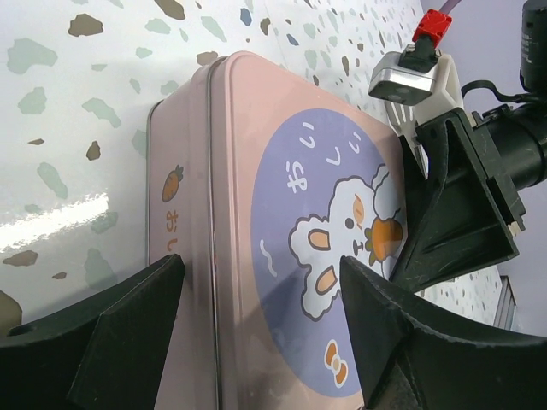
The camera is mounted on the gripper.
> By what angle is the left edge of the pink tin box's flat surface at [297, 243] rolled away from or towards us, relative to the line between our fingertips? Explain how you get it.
Normal (right, down, forward): (0.74, -0.17, -0.65)
Line between the fingertips: (1.00, 0.00, 0.00)
Result: 48° towards.
